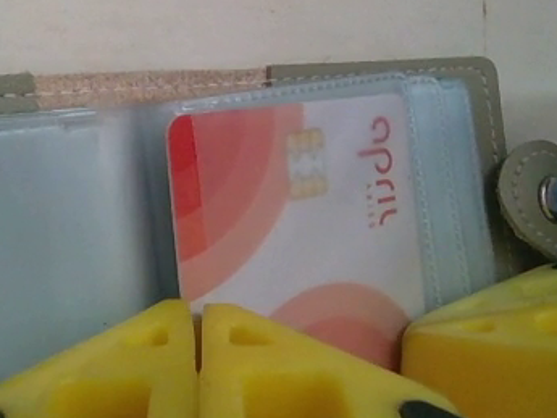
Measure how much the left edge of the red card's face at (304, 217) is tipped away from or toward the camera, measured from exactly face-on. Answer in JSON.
{"direction": "toward", "degrees": 41}
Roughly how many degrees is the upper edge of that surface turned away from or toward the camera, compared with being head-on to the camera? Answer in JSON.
{"direction": "toward", "degrees": 4}
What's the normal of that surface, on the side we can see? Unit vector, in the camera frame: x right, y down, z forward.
x=0.63, y=0.05, z=-0.78
